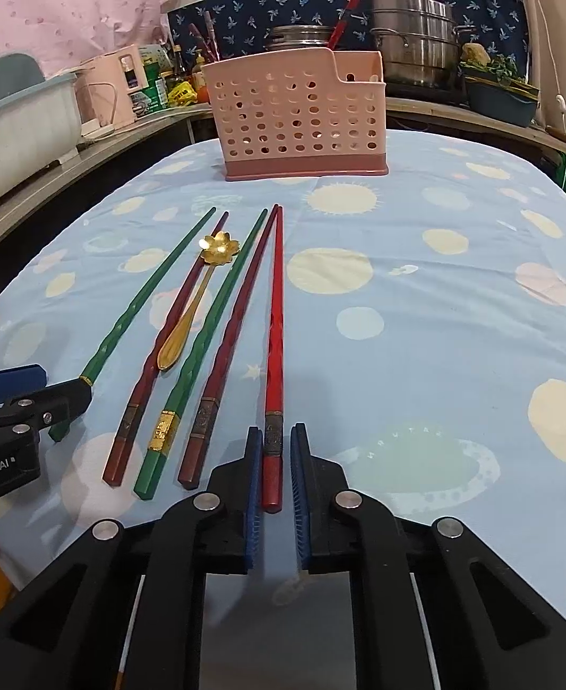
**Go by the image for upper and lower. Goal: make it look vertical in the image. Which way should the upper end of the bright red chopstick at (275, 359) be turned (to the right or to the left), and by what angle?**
Turn it 2° to the left

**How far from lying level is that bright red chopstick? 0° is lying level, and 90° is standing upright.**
1°

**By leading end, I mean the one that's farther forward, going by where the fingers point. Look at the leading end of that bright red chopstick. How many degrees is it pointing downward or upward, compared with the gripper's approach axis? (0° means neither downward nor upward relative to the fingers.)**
34° upward

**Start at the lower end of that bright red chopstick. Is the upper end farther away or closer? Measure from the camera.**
Farther away

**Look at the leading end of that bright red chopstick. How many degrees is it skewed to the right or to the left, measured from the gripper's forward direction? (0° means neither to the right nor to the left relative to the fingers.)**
1° to the right

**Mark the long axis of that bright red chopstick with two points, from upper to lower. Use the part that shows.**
(280, 205) and (271, 513)

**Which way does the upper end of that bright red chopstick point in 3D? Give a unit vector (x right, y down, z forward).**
(0.01, -0.73, 0.68)

